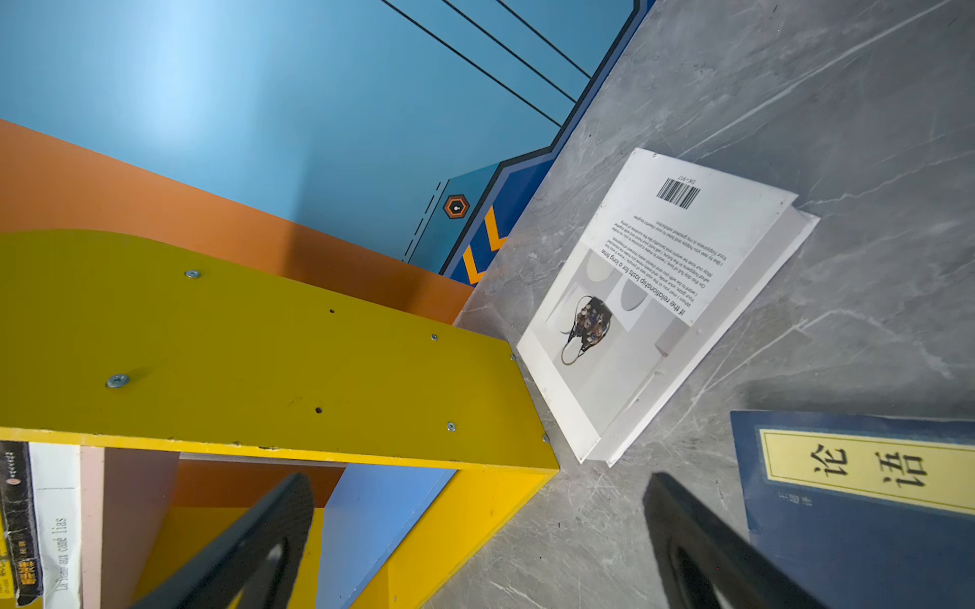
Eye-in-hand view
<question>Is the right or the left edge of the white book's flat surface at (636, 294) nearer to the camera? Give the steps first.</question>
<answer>Normal (right, down, forward): x=-0.83, y=-0.26, z=-0.49
Result: Right</answer>
